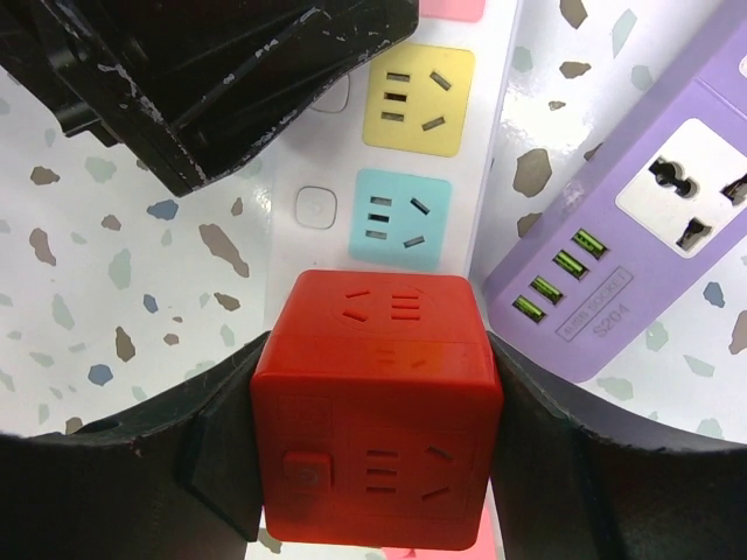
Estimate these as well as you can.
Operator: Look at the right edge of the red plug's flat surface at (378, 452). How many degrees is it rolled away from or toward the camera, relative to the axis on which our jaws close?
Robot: toward the camera by 2°
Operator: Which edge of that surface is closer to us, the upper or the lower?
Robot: the upper edge
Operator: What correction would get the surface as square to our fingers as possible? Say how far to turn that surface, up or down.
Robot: turn it down by 27°
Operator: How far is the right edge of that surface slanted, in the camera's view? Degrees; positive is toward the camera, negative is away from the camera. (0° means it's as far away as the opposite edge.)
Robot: 3
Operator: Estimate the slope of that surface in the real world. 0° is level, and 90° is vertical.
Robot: 9°
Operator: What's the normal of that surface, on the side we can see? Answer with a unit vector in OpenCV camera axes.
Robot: [-0.05, 0.38, -0.92]
